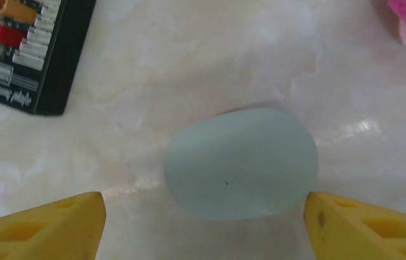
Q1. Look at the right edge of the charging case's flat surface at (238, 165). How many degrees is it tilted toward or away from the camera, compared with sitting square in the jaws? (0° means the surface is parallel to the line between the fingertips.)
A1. 15° toward

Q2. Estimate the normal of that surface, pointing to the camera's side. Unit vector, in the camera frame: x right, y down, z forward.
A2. x=-0.26, y=0.03, z=-0.97

